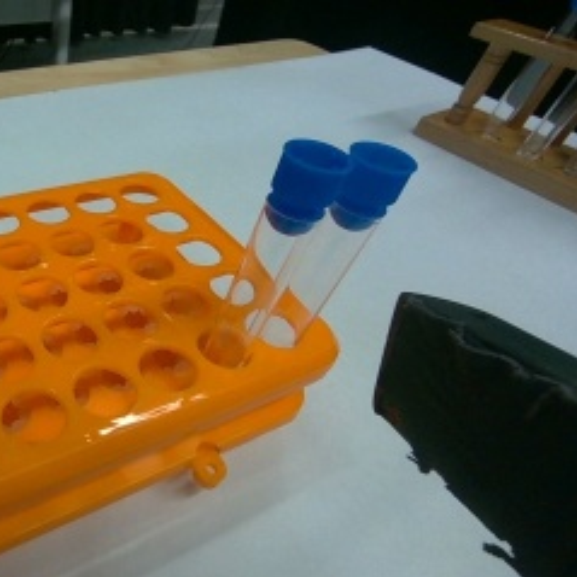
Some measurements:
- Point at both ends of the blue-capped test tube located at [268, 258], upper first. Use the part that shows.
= [323, 143] and [218, 364]
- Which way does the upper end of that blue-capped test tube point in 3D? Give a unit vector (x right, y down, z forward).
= (0.34, -0.67, -0.66)
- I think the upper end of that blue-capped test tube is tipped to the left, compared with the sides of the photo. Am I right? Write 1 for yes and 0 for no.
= 0
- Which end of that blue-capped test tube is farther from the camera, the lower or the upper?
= The lower end
